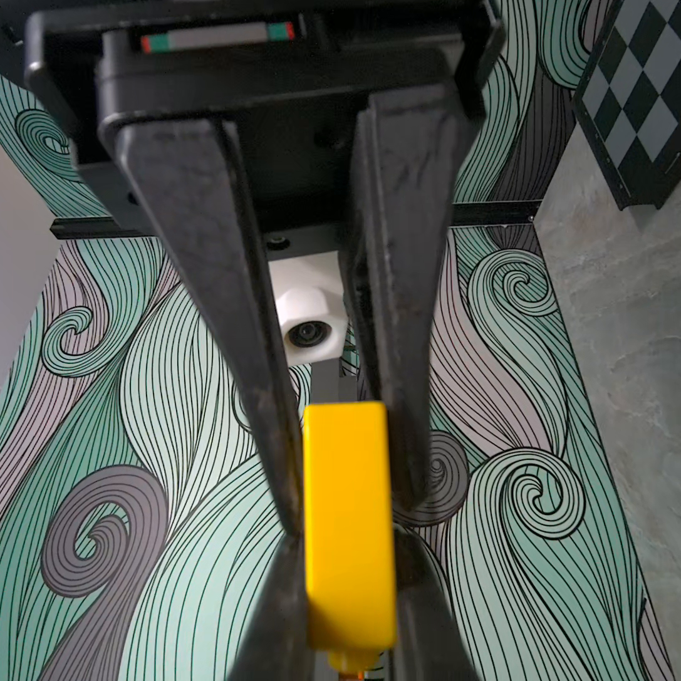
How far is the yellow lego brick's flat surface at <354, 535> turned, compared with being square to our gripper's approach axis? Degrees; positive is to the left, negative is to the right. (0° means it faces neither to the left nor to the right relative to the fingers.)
-1
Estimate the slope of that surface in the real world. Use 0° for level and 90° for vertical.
87 degrees
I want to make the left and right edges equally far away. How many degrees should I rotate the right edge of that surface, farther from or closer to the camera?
Turn it closer to the camera by 2 degrees
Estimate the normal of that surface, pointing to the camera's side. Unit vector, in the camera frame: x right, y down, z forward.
[0.00, -0.22, -0.98]
